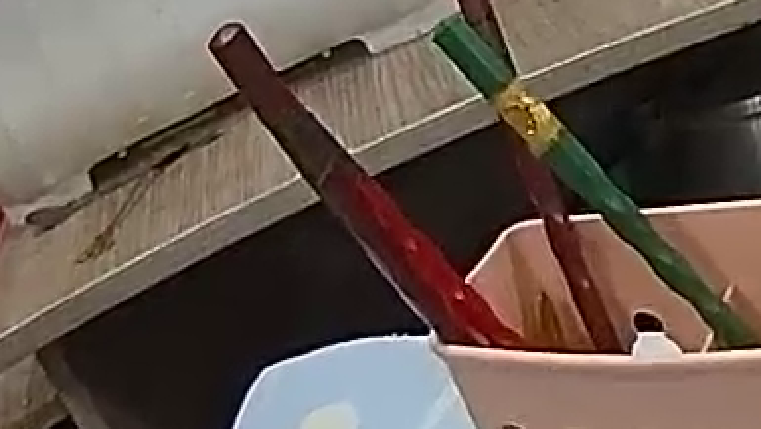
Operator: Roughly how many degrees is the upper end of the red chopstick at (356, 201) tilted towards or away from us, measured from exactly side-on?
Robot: 36° towards us
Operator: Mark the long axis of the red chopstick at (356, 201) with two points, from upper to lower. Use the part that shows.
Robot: (215, 33) and (505, 364)
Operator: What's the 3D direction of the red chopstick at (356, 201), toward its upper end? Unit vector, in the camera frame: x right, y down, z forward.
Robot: (-0.55, -0.59, -0.59)
